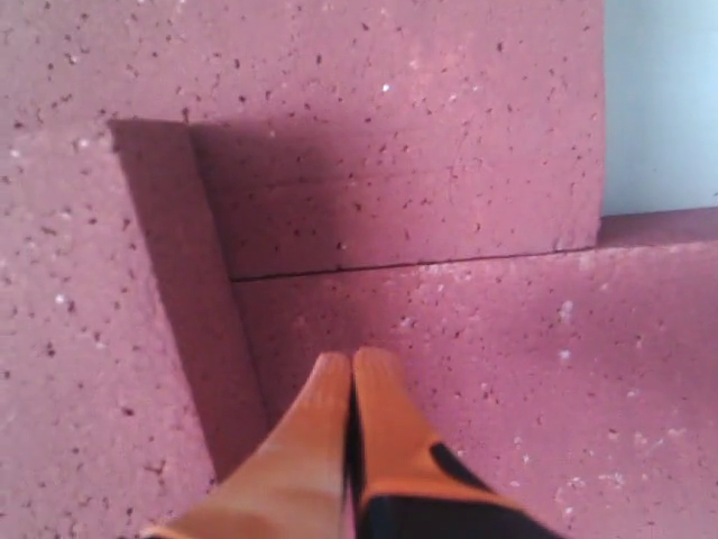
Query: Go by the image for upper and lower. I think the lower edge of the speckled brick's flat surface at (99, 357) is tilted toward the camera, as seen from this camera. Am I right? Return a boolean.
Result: false
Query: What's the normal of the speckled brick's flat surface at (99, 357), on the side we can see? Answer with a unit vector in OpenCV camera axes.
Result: (0.03, 0.24, -0.97)
